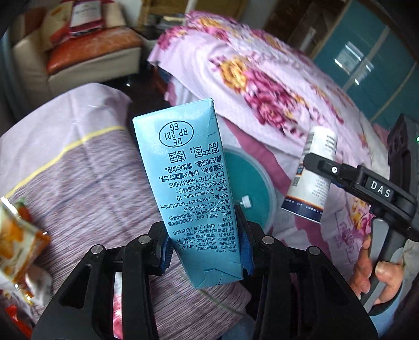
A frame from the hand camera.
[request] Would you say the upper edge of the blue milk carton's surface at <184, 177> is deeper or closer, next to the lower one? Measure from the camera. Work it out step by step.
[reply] Normal (right, down, forward): x=0.12, y=0.28, z=-0.95
Result: Closer
